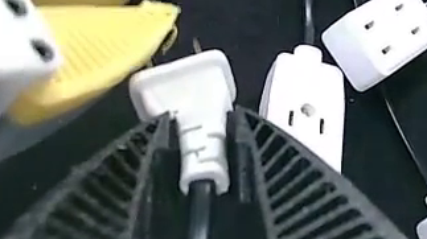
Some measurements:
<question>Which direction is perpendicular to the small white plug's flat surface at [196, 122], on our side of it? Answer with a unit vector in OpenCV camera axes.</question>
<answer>[-0.13, -0.70, -0.70]</answer>
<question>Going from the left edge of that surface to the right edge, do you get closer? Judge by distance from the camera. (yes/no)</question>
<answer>yes</answer>
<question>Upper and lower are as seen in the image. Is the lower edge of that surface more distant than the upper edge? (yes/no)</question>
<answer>no</answer>
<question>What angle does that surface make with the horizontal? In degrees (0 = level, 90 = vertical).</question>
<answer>33 degrees</answer>
